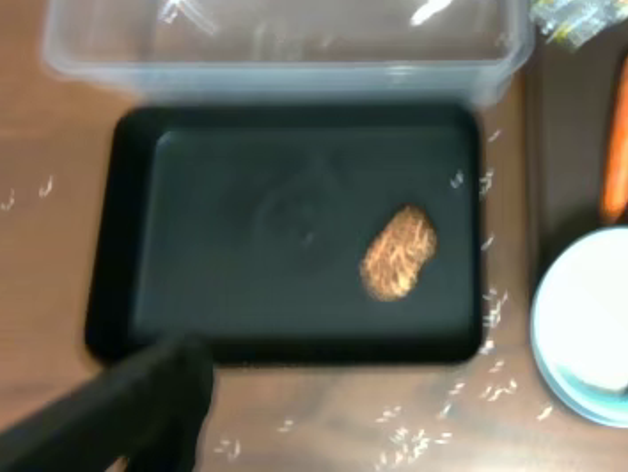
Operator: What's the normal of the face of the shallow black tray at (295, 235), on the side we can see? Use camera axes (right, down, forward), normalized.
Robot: [-0.27, -0.12, -0.96]
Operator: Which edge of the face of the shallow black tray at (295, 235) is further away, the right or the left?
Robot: Left.
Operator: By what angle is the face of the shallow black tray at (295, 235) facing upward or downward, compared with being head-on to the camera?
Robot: 7 degrees up.
